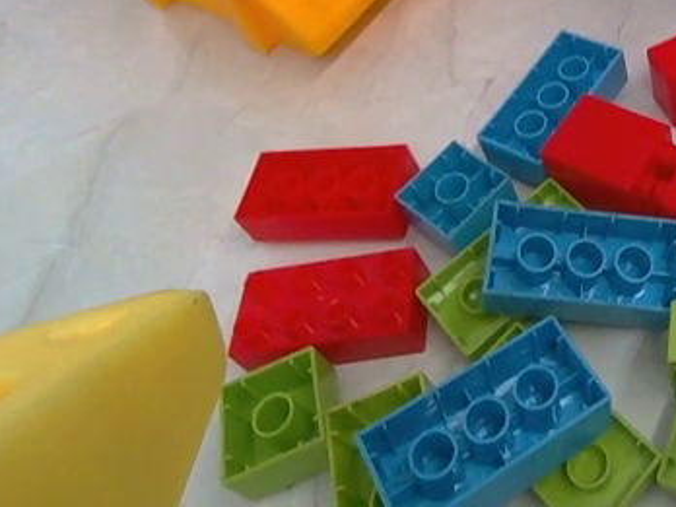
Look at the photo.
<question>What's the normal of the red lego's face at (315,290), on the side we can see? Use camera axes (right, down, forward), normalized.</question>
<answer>(-0.37, -0.45, -0.81)</answer>
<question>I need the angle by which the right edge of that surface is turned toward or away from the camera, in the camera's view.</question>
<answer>toward by 26 degrees</answer>
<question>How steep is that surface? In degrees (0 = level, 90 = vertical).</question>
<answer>3 degrees</answer>
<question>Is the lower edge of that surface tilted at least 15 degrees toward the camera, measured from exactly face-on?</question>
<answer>yes</answer>
